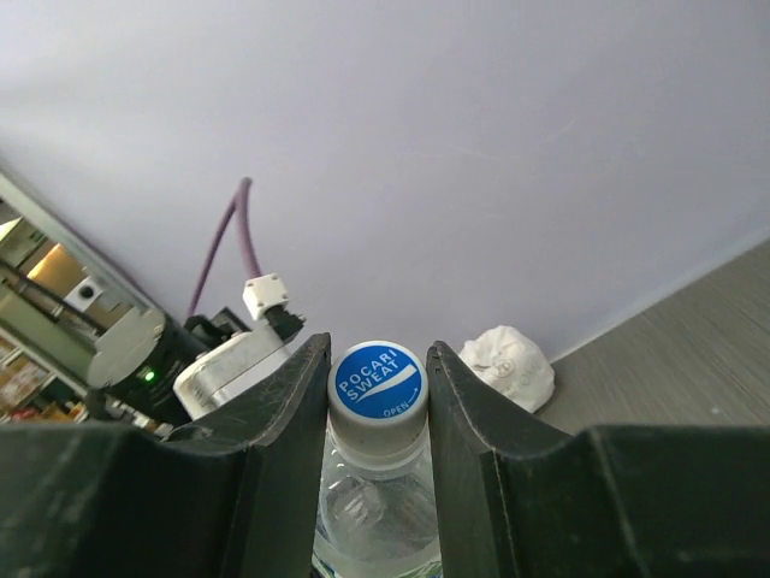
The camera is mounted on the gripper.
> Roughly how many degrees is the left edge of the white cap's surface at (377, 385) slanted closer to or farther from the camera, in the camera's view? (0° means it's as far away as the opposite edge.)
2° farther.
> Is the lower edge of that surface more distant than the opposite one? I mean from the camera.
No.
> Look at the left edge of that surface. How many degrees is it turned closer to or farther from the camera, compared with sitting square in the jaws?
1° farther.
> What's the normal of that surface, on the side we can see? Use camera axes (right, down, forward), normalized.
x=-0.01, y=-0.71, z=-0.70
